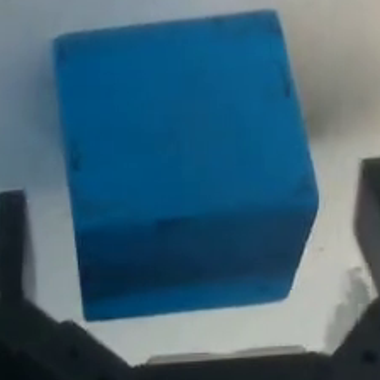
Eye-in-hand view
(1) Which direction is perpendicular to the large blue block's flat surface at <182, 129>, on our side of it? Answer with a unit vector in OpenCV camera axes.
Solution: [0.04, -0.51, -0.86]
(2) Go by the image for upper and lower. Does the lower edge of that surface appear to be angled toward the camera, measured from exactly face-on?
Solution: Yes
